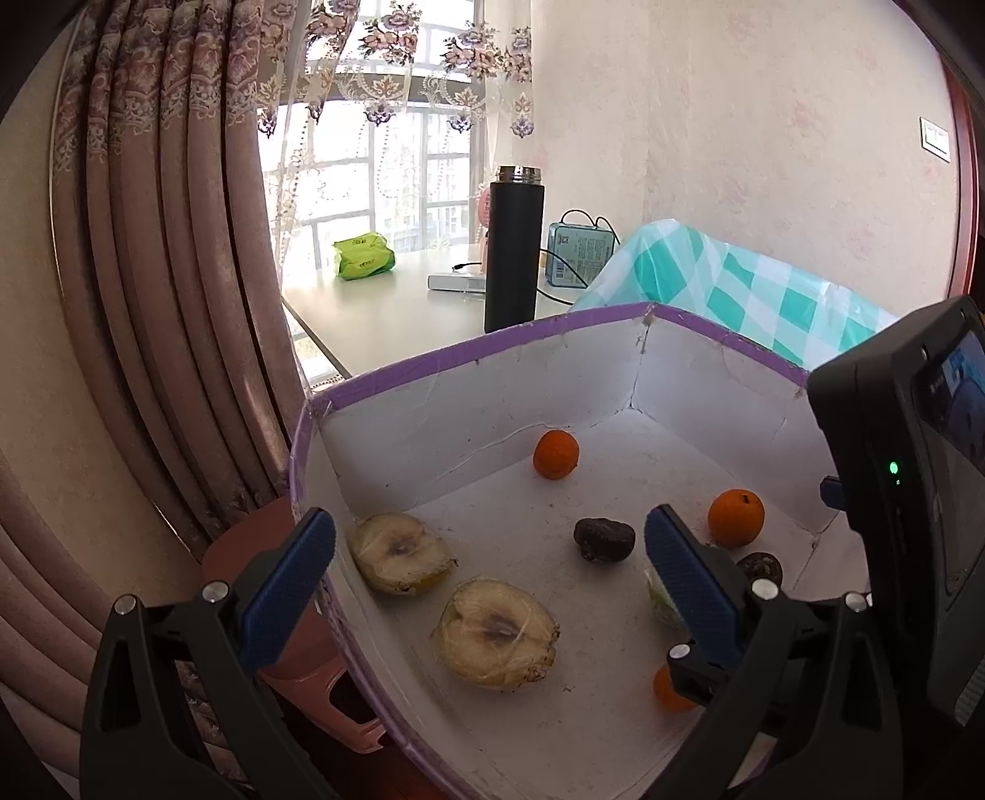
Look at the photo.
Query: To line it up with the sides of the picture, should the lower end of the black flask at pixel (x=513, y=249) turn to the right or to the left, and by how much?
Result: Turn it right by 2°.
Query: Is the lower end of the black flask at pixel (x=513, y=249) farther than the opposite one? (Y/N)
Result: Y
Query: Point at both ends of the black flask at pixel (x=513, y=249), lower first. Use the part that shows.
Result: (x=510, y=334) and (x=515, y=165)
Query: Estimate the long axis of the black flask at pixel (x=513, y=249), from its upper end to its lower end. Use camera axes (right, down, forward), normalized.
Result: [-0.02, 0.85, 0.53]
